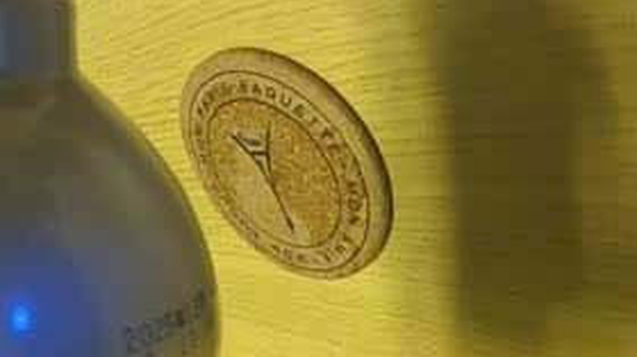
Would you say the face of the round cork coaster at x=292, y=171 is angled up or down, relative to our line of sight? down
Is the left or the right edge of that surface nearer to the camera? the right edge
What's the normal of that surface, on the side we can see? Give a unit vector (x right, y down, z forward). x=-0.61, y=0.45, z=-0.65
